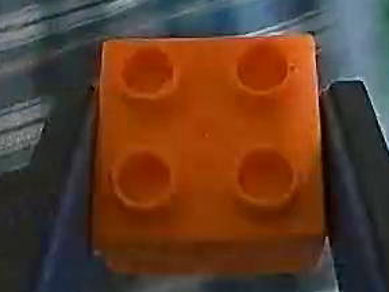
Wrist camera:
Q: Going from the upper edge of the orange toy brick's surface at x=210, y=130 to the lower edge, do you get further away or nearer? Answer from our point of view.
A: Nearer
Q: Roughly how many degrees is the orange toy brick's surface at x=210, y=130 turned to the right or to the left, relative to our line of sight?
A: Left by 4 degrees
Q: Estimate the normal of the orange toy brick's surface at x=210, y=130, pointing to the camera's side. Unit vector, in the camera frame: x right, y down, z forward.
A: [-0.09, -0.30, -0.95]
